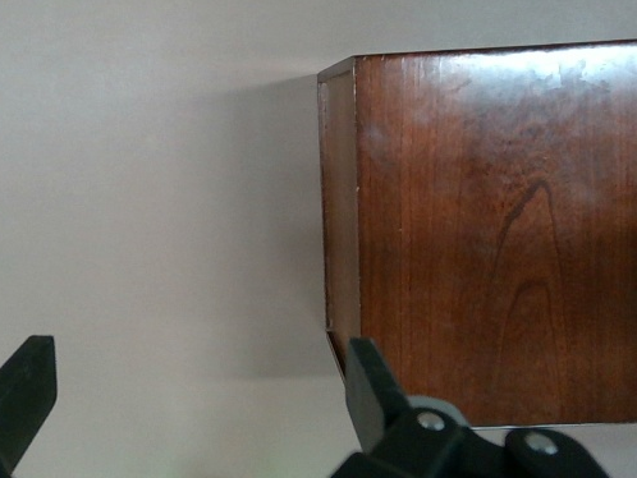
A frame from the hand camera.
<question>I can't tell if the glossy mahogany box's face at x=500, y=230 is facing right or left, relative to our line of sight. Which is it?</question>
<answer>right</answer>
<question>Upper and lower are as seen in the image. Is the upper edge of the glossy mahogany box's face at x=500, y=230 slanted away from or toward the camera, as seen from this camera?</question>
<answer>toward</answer>
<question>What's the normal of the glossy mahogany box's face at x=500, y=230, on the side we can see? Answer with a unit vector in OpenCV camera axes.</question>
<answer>x=0.14, y=0.25, z=-0.96</answer>
